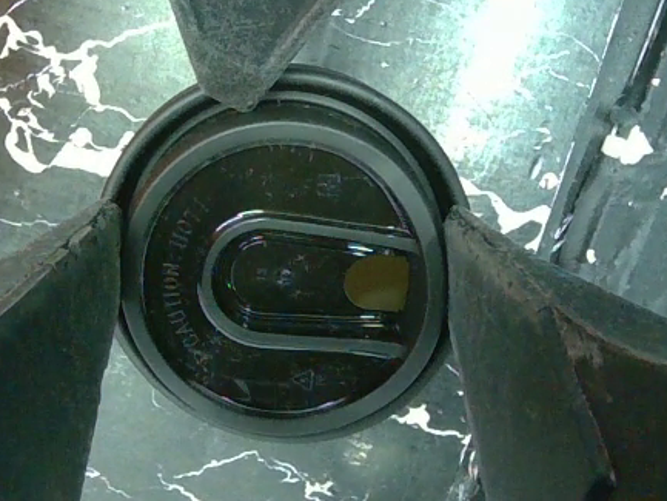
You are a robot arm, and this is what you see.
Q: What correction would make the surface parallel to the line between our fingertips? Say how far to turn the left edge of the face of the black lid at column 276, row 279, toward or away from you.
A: turn it 1° toward me
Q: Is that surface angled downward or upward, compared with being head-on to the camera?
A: down
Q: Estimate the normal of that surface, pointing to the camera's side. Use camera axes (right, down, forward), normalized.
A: [0.04, 0.34, -0.94]
